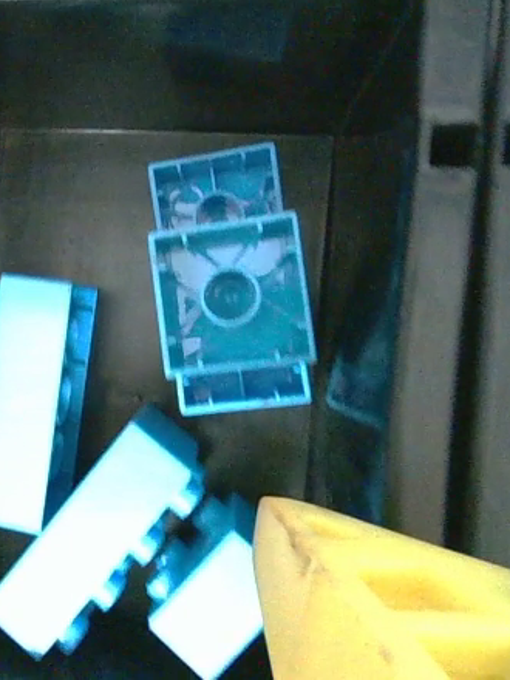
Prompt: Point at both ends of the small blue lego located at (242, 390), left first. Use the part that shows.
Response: (178, 398) and (309, 382)

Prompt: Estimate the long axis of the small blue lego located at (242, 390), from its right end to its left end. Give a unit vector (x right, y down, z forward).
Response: x=-0.99, y=0.15, z=0.00

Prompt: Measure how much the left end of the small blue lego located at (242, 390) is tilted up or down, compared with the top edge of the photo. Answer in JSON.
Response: {"direction": "down", "degrees": 7}

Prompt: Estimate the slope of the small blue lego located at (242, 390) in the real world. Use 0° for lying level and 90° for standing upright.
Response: 1°

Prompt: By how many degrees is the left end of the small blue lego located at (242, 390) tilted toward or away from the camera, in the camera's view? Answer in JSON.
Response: {"direction": "away", "degrees": 2}

